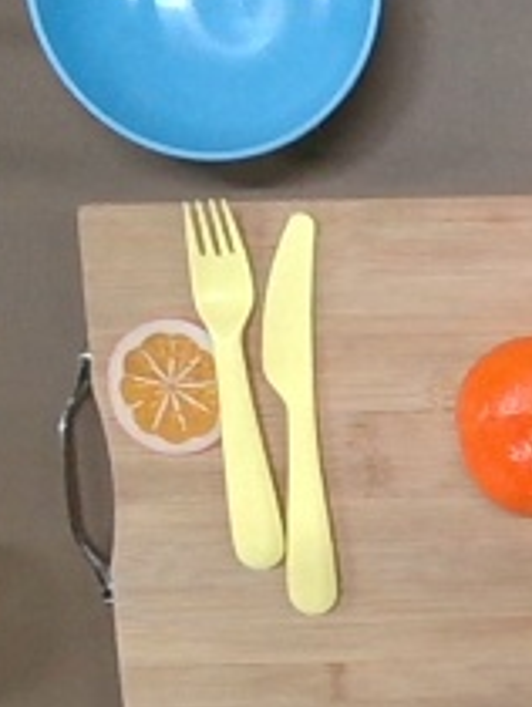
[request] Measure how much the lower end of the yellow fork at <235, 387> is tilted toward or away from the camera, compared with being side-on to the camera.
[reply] Away from the camera by 5 deg.
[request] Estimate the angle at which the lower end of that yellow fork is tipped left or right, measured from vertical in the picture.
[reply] Right by 8 deg.
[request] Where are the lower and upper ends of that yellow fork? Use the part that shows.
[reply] <260, 568> and <210, 201>
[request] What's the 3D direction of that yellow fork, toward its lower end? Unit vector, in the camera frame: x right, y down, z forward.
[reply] (0.11, 0.99, 0.06)
